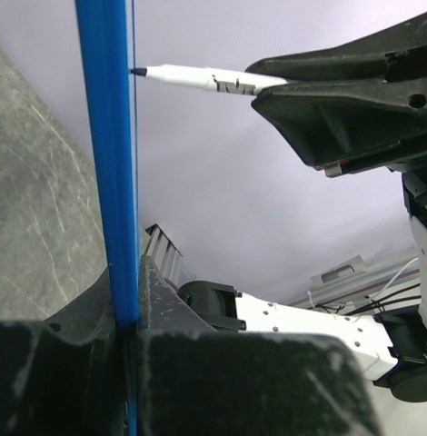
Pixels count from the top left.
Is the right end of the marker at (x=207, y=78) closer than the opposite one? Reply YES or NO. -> NO
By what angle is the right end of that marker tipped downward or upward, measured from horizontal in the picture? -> 6 degrees down
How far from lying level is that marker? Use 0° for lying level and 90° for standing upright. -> 37 degrees
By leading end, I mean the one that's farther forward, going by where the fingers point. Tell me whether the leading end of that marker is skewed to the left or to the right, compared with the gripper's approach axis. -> right
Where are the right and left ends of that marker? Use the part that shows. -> (x=286, y=87) and (x=131, y=70)
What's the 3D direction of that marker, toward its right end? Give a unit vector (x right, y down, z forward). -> x=0.86, y=-0.04, z=0.50
